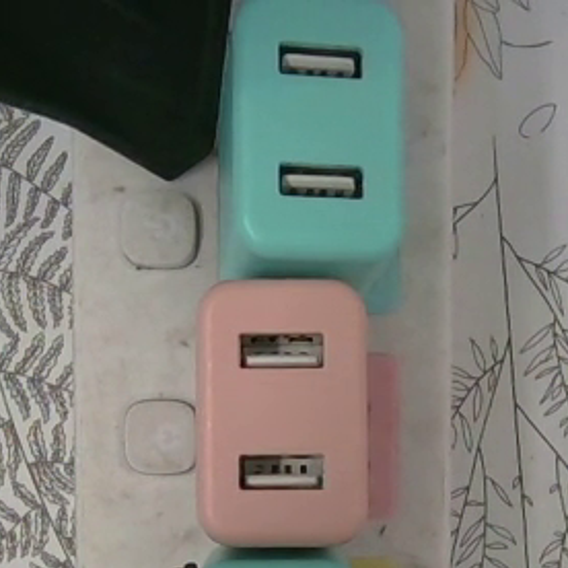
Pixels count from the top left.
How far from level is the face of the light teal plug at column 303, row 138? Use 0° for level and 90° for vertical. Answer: 3 deg
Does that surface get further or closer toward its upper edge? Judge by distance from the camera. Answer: further
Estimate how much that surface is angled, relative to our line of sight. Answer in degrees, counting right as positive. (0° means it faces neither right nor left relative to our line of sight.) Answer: 5
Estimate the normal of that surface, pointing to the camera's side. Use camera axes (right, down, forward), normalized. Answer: x=0.06, y=-0.23, z=-0.97
